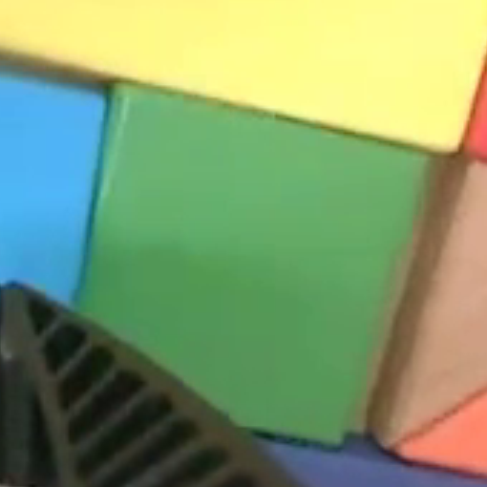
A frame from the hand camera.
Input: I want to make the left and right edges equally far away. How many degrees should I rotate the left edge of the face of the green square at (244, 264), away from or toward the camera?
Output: turn it away from the camera by 12 deg
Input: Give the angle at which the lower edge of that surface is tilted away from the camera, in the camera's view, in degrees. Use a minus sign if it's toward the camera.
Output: 18
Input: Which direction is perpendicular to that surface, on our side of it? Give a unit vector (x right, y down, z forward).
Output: (0.20, 0.30, -0.93)
